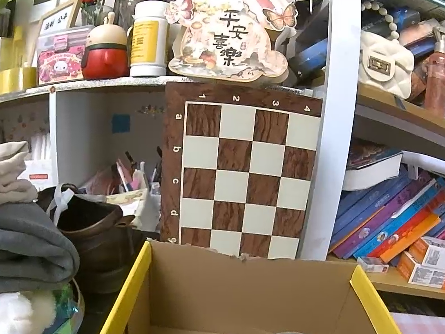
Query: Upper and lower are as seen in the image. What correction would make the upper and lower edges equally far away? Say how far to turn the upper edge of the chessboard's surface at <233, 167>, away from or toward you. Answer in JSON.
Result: {"turn": "away", "degrees": 10}
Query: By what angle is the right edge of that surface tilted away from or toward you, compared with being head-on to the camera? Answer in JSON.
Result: {"direction": "away", "degrees": 2}
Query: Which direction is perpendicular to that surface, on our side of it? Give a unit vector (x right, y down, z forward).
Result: [0.00, 0.18, -0.98]
